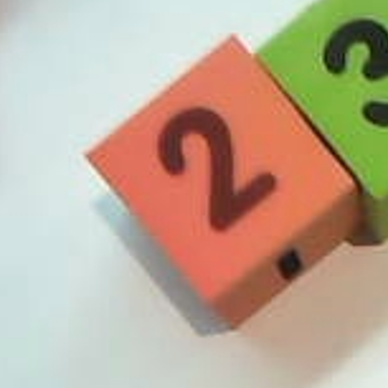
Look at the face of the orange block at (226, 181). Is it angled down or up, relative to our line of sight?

Up

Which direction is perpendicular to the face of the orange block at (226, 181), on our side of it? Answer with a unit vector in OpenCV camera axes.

[-0.17, -0.25, -0.95]

